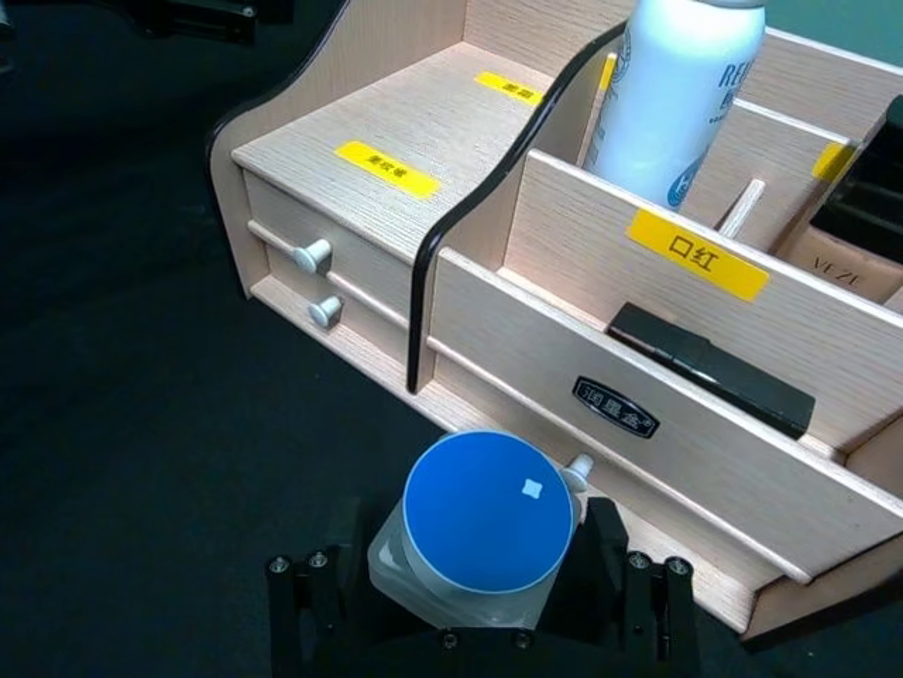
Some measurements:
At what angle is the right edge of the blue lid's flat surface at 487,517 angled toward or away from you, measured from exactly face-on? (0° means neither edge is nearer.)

7 degrees away

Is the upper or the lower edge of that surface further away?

Upper

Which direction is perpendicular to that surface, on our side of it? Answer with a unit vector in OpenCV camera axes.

x=0.06, y=-0.64, z=-0.76

